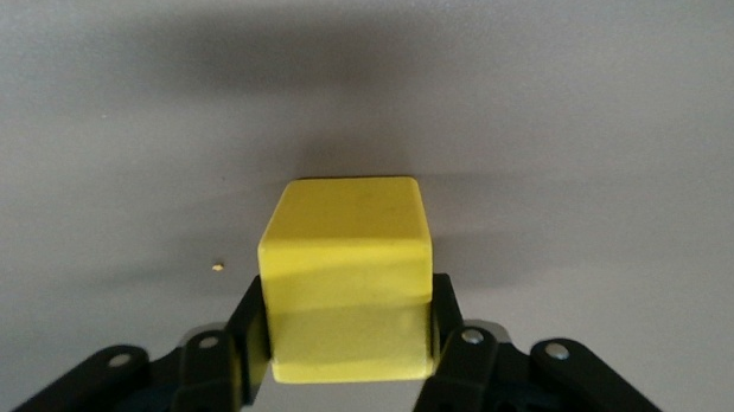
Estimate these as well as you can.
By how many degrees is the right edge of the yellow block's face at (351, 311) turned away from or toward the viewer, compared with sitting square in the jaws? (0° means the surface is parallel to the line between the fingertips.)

0°

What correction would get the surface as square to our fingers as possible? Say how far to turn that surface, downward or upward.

turn it 6° up

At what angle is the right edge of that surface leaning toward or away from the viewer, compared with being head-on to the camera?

3° toward

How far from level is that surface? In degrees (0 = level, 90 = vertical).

3°

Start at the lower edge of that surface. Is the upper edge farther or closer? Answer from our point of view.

closer

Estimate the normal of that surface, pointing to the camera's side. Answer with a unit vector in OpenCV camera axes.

[-0.02, 0.38, -0.92]

